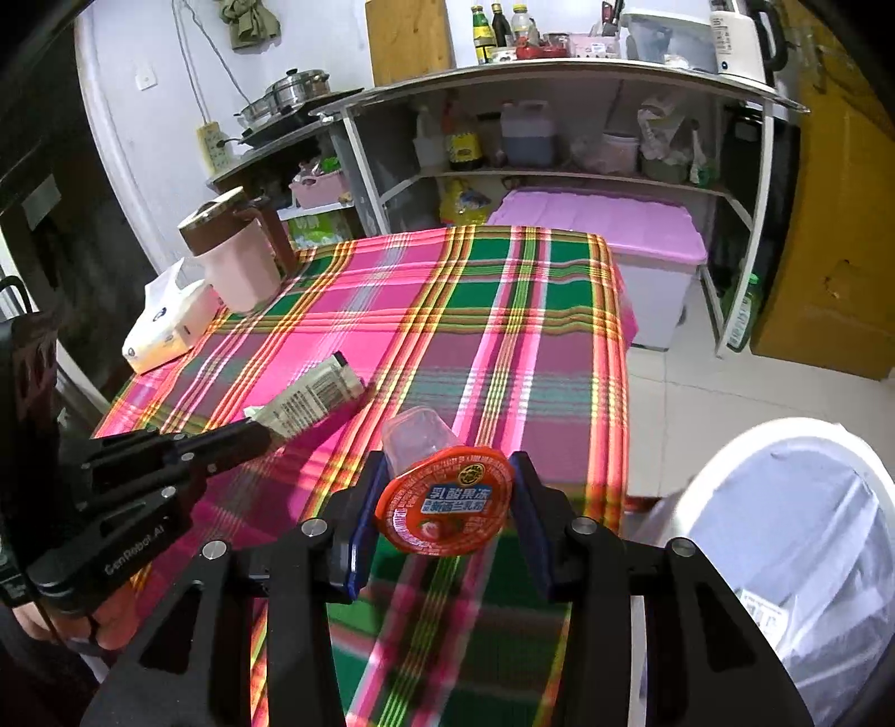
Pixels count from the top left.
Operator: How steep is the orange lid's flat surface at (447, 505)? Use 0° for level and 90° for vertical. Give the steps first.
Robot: Normal (right, down, forward): [0.28, 0.34, -0.90]
Up: [-0.21, -0.68, -0.70]
Result: 70 degrees
